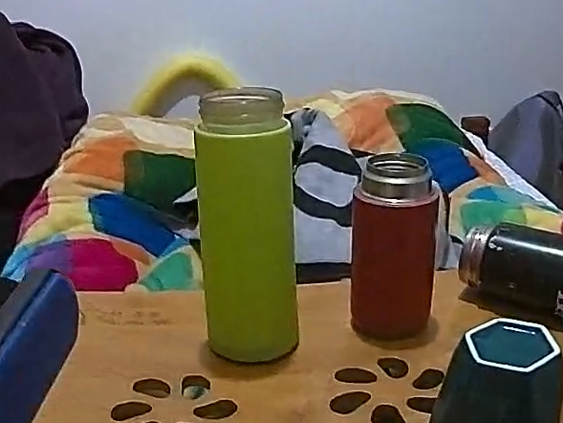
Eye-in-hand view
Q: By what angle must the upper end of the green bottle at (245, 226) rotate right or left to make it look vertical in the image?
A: turn it right by 3°
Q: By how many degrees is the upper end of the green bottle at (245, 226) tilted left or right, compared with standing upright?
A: 0°
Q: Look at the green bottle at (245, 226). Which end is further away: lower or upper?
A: lower
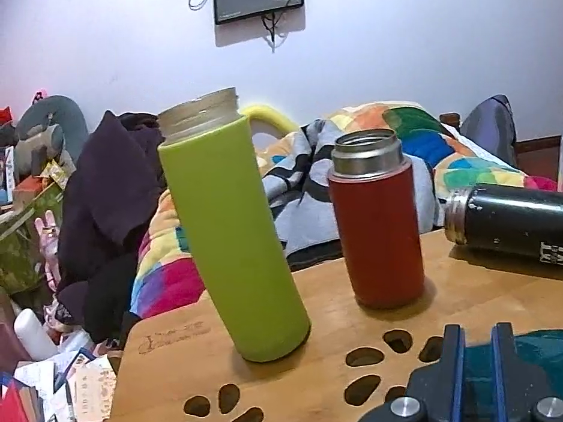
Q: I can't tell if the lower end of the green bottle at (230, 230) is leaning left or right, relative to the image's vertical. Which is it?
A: right
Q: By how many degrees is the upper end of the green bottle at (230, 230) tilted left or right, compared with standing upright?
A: 0°
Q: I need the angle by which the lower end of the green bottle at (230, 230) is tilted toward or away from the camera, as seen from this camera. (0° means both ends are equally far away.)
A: away by 23°
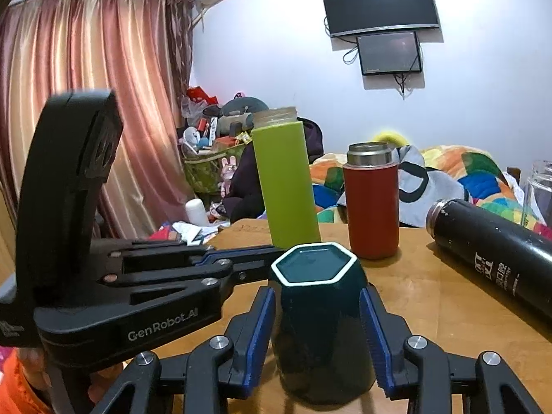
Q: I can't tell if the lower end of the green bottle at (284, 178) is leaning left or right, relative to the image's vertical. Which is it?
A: right
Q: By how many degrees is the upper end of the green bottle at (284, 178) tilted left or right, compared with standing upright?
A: 0°
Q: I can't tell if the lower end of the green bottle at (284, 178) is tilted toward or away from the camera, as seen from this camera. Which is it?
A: away
